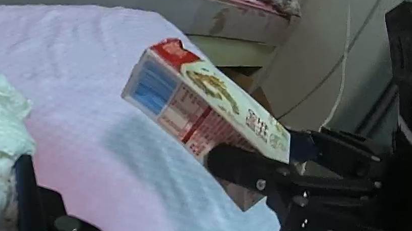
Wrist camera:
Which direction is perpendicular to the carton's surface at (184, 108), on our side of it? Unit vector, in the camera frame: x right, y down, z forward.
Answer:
x=-0.23, y=0.37, z=-0.90
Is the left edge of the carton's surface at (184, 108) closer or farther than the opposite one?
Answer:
Farther
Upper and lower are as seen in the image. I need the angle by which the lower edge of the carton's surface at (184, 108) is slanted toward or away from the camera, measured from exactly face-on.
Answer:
Away from the camera by 22°
